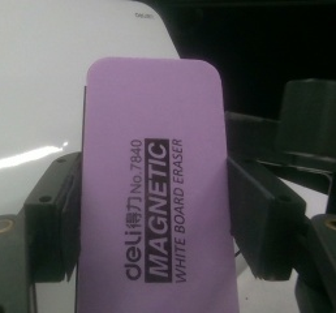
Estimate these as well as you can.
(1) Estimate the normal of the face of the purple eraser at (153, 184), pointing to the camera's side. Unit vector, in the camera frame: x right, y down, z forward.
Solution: x=0.15, y=-0.21, z=-0.97
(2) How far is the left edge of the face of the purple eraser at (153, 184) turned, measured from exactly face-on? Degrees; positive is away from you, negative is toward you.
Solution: -6
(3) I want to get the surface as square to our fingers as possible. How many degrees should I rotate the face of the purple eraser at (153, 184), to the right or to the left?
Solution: 0 degrees
